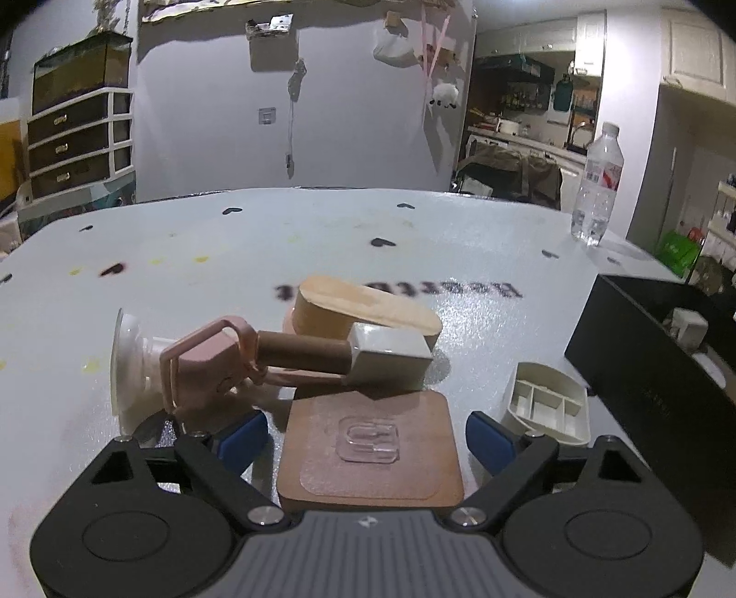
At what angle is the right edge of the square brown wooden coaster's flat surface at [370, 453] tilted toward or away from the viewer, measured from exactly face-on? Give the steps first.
Normal (right, down, forward): x=0.10, y=-0.86, z=-0.50
Result: away by 7 deg
